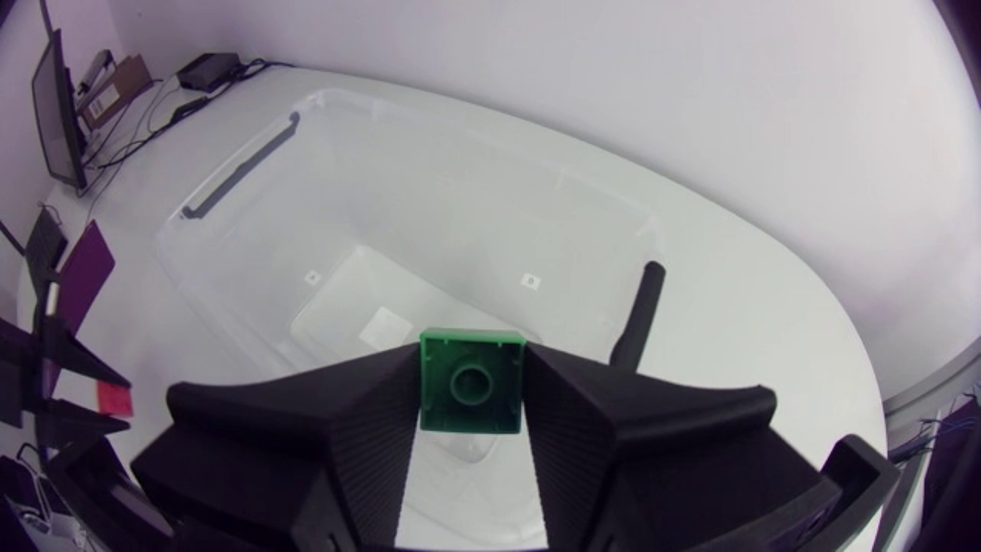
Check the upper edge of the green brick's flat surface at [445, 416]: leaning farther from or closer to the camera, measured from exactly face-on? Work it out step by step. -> Normal (right, down, forward): [0.02, 0.09, -1.00]
Result: closer to the camera
